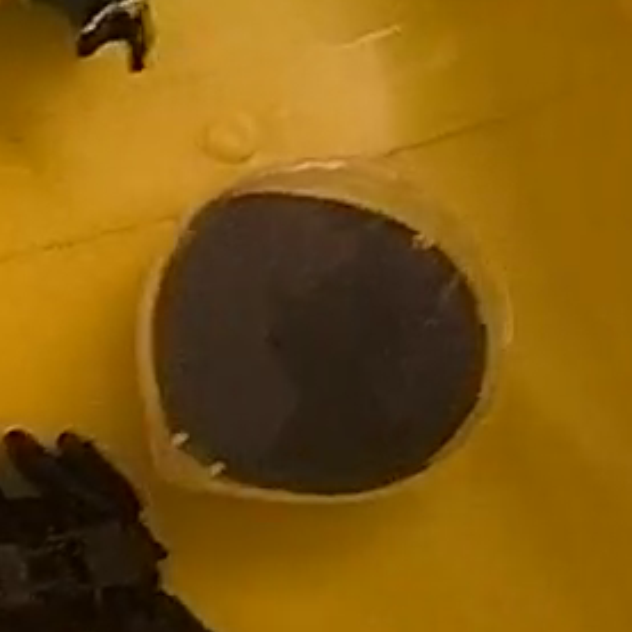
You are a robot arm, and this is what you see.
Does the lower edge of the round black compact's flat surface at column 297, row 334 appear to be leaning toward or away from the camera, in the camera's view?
Toward.
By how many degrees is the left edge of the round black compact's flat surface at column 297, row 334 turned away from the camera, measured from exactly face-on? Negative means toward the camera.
-12
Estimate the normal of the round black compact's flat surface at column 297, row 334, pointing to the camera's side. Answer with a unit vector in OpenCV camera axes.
(0.22, -0.25, -0.94)
